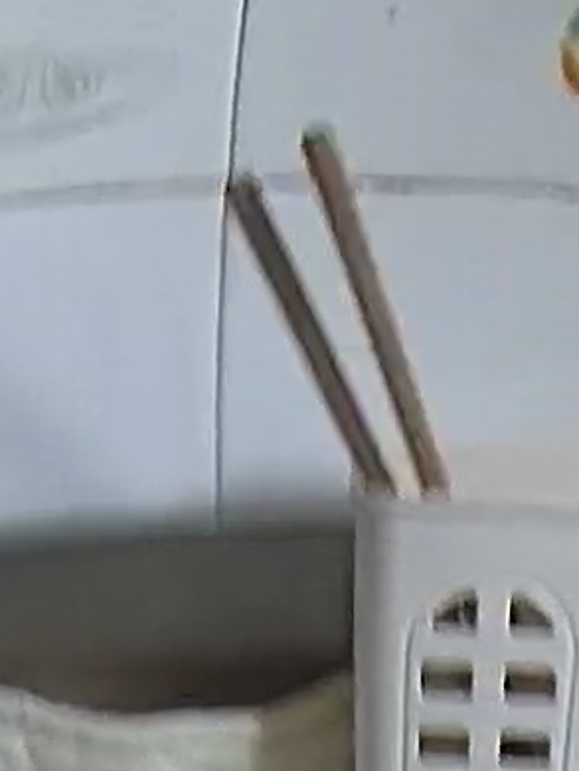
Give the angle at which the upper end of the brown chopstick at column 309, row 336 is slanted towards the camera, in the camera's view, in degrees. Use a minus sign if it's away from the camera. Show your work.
Ends: upper column 234, row 178; lower column 386, row 496
Axis, lower to upper (right, down, forward): [-0.42, -0.81, -0.41]
Result: 23
